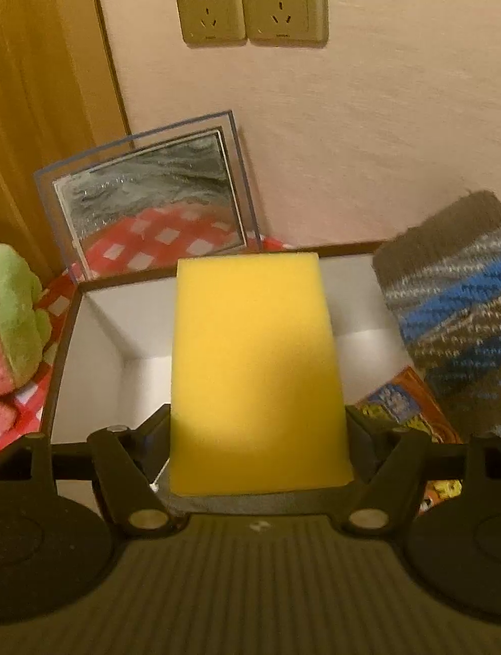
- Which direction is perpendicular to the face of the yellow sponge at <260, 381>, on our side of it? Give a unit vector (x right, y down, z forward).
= (0.00, -0.46, -0.89)
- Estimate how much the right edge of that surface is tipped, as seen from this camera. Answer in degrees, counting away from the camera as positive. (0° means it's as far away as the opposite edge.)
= 1
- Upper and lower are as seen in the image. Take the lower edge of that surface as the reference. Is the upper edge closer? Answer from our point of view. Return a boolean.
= false
